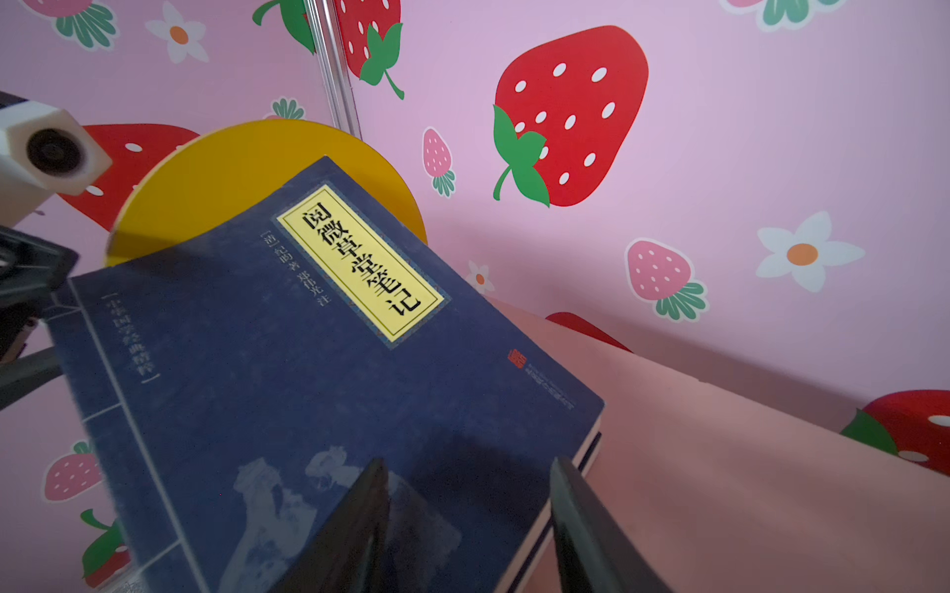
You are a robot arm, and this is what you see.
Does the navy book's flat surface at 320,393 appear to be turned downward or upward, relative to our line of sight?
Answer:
upward
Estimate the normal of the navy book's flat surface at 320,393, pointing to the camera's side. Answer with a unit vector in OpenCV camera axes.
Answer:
x=0.08, y=-0.63, z=-0.77
